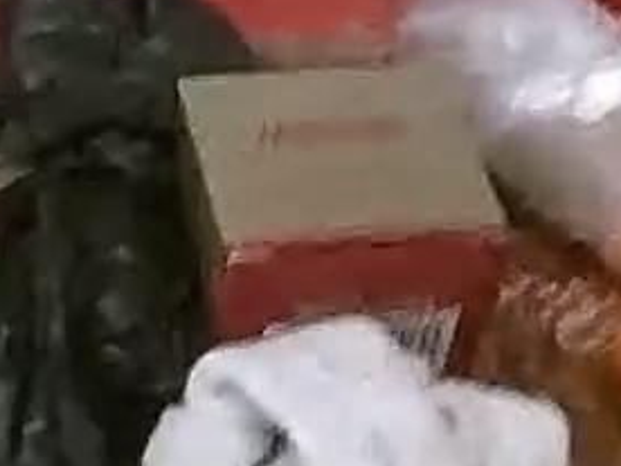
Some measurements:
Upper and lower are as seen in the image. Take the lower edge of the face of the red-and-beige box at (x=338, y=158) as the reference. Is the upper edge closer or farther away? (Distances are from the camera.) farther away
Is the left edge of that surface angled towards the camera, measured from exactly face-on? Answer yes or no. yes
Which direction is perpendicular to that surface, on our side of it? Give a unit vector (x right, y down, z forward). (0.17, -0.69, -0.70)
